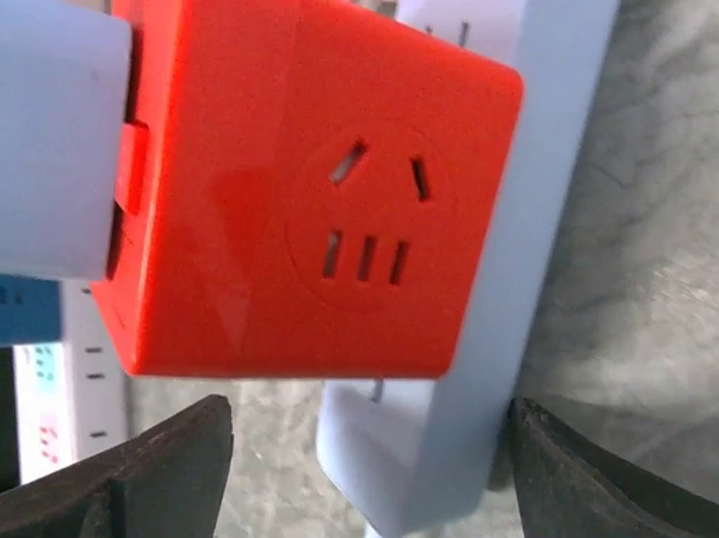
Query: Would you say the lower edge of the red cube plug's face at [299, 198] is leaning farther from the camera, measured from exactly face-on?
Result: Yes.
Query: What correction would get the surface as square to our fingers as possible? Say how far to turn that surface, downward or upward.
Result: Turn it 26 deg down.
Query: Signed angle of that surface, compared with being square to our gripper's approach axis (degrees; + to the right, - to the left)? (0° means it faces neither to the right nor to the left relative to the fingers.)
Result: 34
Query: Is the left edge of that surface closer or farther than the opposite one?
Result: Closer.
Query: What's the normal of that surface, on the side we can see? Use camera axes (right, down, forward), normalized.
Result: x=0.46, y=0.26, z=-0.85
